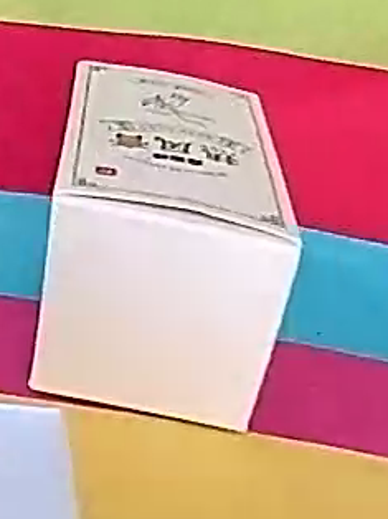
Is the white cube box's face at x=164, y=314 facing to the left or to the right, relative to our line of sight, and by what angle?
2° left
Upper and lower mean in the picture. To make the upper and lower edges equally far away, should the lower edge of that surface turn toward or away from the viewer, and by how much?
Turn it 28° toward the viewer
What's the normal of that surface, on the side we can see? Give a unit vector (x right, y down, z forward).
(-0.01, 0.43, -0.90)
